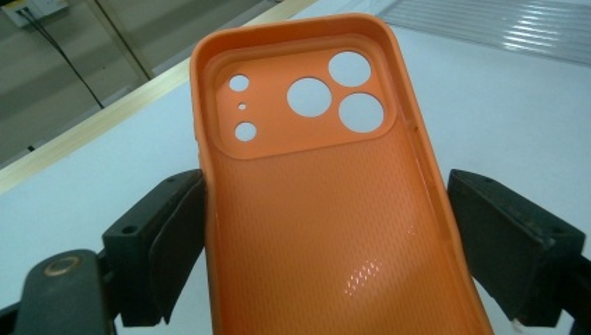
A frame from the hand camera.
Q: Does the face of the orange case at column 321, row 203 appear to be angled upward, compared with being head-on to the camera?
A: yes
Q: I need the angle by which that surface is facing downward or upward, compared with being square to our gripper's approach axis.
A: 36 deg upward
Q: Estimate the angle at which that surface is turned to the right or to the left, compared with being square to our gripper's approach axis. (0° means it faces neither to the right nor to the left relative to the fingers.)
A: 0 deg
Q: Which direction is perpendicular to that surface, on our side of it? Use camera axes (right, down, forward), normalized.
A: (-0.01, -0.30, -0.96)
